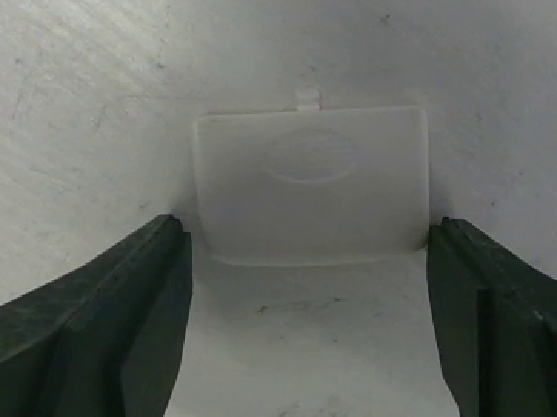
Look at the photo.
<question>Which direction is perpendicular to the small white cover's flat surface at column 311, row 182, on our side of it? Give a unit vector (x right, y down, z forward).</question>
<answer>(-0.08, 0.44, -0.89)</answer>
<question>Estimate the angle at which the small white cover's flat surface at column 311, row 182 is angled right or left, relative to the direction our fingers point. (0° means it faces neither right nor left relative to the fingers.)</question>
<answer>2° left</answer>
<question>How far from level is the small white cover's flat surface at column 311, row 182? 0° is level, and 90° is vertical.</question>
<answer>2°</answer>
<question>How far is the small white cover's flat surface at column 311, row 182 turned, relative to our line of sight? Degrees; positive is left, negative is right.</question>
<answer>2</answer>
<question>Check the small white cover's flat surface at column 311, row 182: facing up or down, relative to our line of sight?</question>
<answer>Down</answer>
